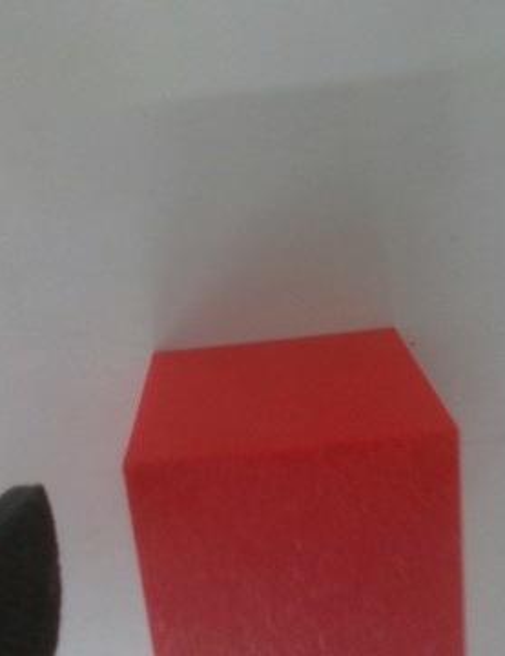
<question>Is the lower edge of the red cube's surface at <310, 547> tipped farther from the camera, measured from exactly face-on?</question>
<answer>yes</answer>
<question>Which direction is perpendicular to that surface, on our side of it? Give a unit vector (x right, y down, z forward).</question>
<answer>[0.05, 0.22, -0.97]</answer>
